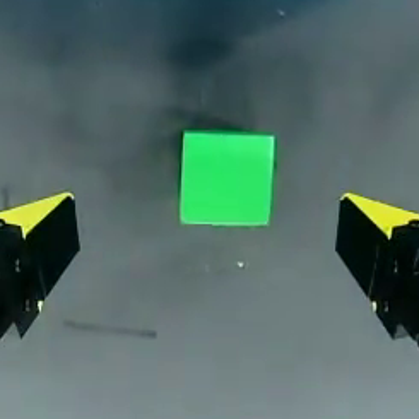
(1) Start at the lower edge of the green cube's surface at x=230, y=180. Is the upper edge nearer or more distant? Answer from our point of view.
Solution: nearer
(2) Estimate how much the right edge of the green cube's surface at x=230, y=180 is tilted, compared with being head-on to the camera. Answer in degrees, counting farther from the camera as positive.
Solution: 8
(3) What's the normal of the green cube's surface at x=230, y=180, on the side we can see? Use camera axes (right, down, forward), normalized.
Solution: x=0.08, y=0.24, z=-0.97
